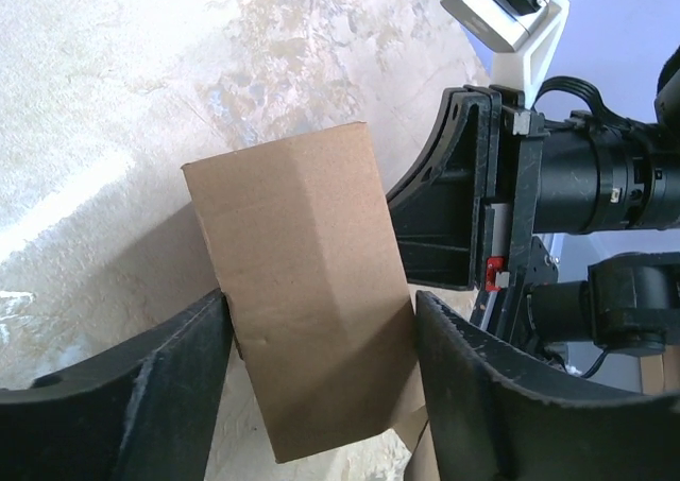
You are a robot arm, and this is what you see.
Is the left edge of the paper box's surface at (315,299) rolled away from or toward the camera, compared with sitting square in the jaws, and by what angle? 10° toward
